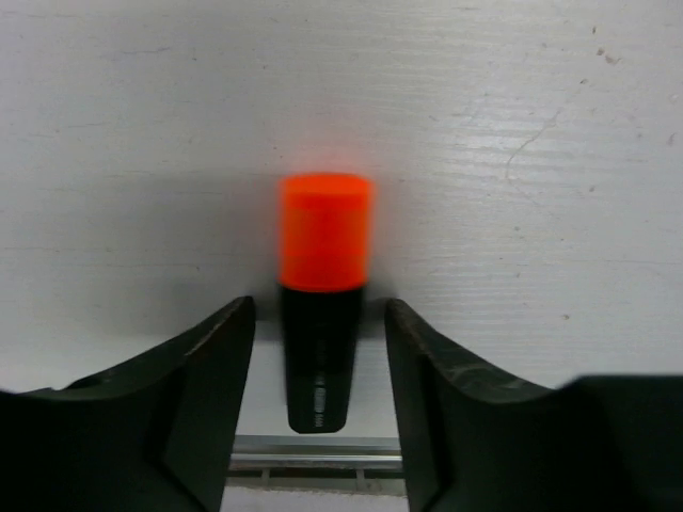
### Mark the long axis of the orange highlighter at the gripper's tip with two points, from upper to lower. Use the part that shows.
(x=330, y=173) and (x=315, y=433)

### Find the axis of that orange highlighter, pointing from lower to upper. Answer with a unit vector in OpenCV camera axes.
(0.07, -0.89, -0.44)

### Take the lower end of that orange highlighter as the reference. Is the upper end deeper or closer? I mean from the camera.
closer

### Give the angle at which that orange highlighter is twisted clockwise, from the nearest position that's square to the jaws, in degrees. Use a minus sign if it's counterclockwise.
4

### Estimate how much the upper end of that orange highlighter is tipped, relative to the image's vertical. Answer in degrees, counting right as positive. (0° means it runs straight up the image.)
3

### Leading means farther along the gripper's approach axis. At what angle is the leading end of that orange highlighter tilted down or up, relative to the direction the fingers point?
66 degrees up

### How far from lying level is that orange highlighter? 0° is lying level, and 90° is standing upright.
4 degrees

